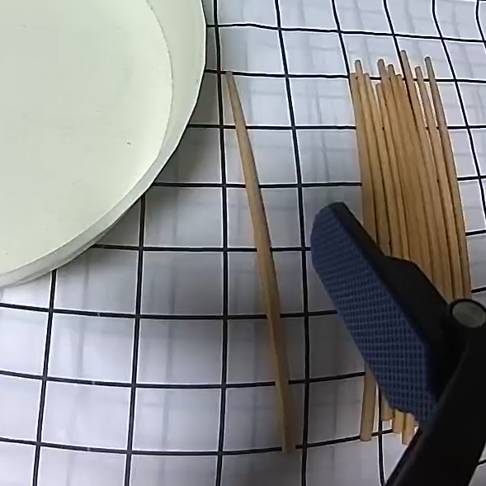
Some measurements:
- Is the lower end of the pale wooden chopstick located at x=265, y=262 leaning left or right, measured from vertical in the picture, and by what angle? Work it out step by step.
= Ends: lower x=289, y=451; upper x=228, y=71
Result: 9° right
